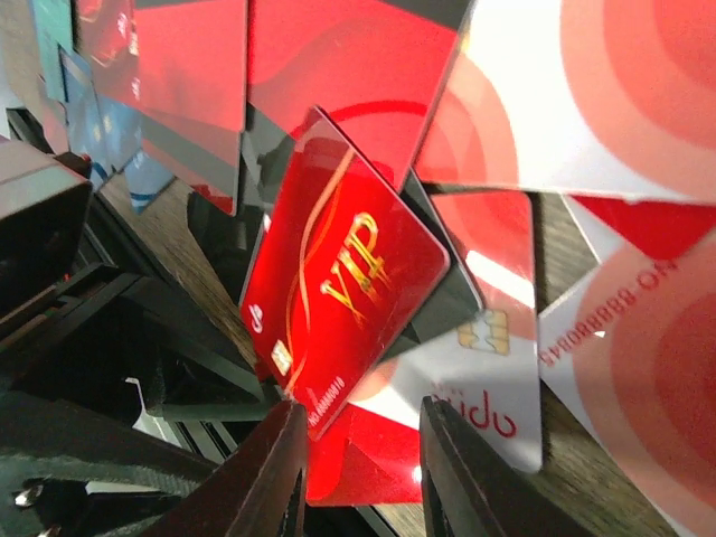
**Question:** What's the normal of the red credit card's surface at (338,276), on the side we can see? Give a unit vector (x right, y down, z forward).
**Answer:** x=-0.74, y=0.18, z=-0.64

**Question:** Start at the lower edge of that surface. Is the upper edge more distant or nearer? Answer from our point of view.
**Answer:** Nearer

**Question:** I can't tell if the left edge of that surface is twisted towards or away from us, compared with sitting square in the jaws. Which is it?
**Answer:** Away from us

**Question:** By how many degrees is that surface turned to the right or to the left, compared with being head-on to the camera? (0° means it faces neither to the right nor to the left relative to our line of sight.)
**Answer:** To the left by 52°

